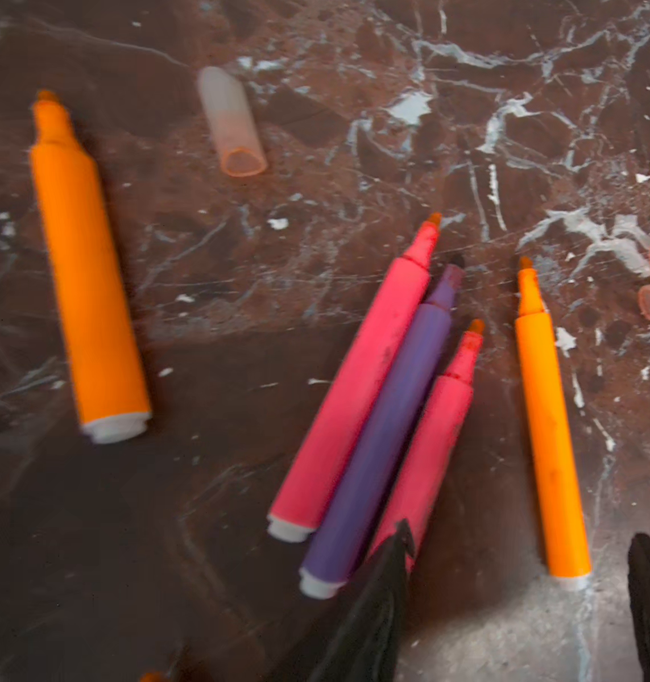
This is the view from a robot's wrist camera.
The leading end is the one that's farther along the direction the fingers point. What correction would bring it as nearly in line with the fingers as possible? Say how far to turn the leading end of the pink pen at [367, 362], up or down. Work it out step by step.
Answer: Ends: upper [438, 213]; lower [282, 540]
Axis, lower to upper (right, down, forward): [0.44, -0.89, 0.10]
Fingers: [0.39, -0.45, 0.80]
Result: turn it down by 46°
